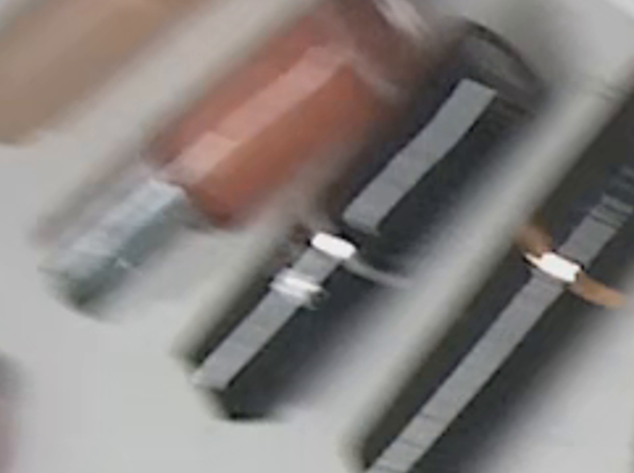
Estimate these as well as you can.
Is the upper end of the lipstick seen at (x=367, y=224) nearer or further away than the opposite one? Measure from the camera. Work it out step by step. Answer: Ends: upper (x=515, y=49); lower (x=214, y=405)
Axis, lower to upper (right, down, forward): x=0.59, y=-0.68, z=-0.43
Result: nearer
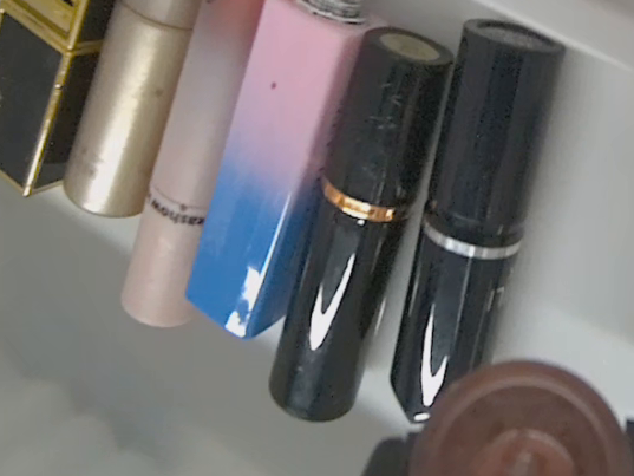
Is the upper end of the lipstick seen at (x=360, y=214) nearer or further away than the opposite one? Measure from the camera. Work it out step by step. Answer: Ends: upper (x=411, y=32); lower (x=304, y=419)
Axis, lower to upper (right, down, forward): x=0.23, y=-0.83, z=-0.50
Result: nearer
